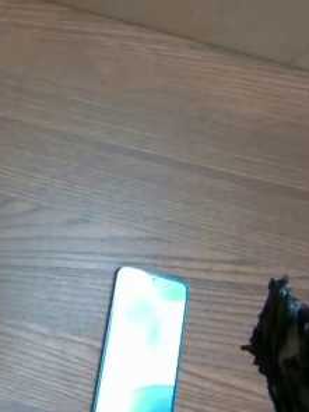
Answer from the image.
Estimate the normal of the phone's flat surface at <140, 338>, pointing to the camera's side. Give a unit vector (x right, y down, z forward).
x=0.36, y=-0.17, z=-0.92

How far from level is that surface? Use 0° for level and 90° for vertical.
2°

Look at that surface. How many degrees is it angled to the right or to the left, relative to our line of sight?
to the right by 19°

